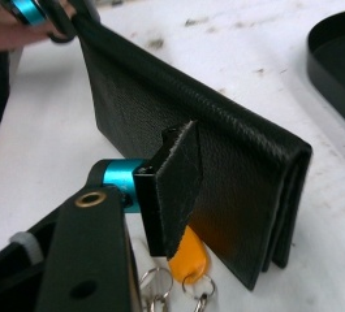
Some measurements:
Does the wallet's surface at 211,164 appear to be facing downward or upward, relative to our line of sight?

Down

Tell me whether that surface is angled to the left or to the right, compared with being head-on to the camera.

Left

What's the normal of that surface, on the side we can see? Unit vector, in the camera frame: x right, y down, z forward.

[-0.83, 0.34, -0.45]

